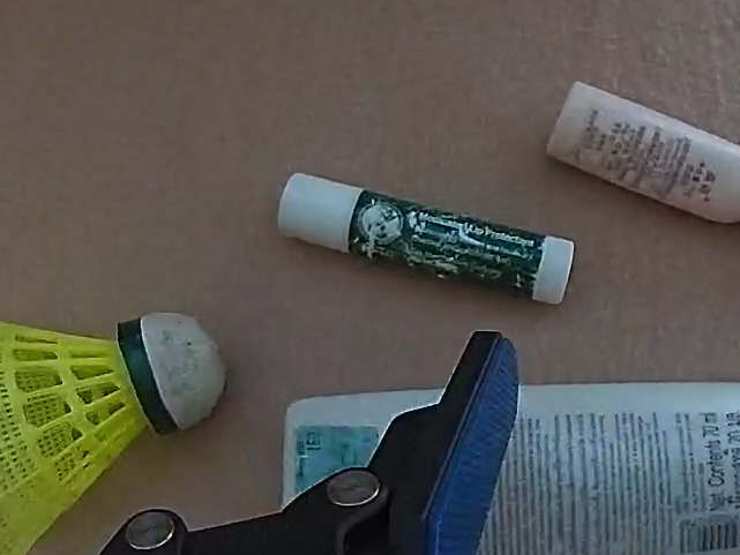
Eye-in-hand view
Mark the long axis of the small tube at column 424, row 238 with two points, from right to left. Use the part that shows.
column 569, row 274 and column 280, row 198
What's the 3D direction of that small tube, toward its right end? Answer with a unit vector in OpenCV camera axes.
x=0.95, y=0.25, z=-0.19
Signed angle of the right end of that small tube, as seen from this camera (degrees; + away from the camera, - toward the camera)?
-8
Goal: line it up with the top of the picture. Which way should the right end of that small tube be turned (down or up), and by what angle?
Turn it 15 degrees up.
